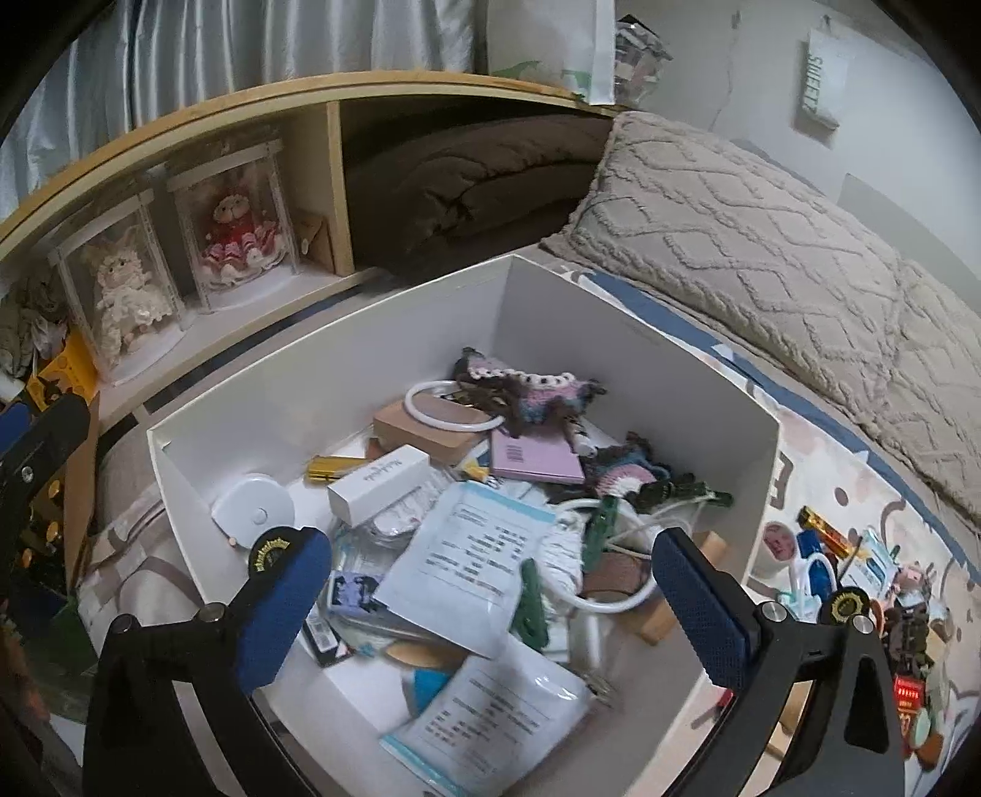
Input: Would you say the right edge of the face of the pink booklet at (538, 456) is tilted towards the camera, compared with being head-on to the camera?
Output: Nope
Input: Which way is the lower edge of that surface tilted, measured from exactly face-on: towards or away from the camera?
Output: Towards
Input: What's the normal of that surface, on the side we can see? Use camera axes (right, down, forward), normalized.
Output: [0.16, -0.88, -0.46]
